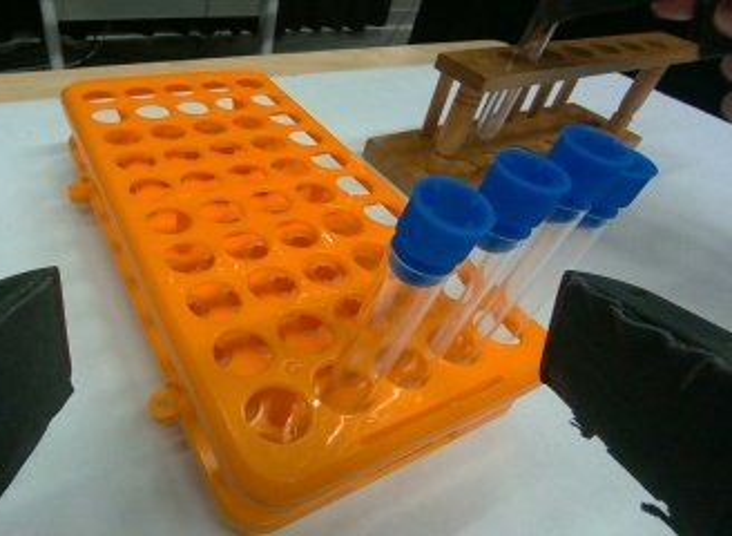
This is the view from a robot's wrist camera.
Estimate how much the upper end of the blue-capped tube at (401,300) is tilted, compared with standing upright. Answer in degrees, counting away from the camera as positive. -9
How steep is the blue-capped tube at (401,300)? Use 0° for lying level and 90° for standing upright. 81 deg.
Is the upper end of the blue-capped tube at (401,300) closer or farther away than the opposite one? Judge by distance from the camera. Closer.
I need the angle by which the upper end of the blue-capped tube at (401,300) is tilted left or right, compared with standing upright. Right by 2 deg.
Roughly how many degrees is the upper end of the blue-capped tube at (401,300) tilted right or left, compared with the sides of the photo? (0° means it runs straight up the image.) Right by 29 deg.
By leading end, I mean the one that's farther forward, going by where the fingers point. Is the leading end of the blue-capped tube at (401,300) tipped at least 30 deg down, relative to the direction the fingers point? Yes.
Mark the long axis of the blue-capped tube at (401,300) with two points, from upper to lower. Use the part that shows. (465,184) and (339,411)
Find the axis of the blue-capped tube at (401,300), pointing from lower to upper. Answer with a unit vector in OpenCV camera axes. (0.24, -0.60, -0.76)
